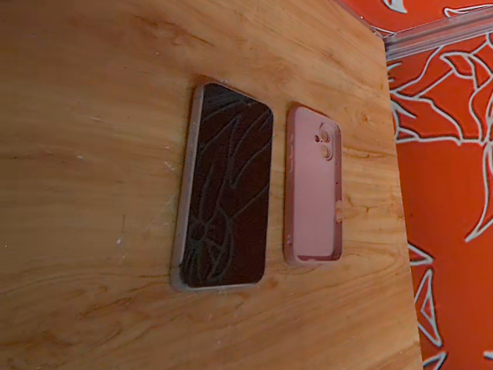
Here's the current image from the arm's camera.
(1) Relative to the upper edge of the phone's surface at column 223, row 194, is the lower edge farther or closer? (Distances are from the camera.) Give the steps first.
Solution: Normal (right, down, forward): x=0.74, y=-0.19, z=-0.65
Result: closer
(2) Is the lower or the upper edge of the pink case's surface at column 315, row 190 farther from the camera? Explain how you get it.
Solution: Normal (right, down, forward): x=0.75, y=-0.19, z=-0.64
Result: the upper edge
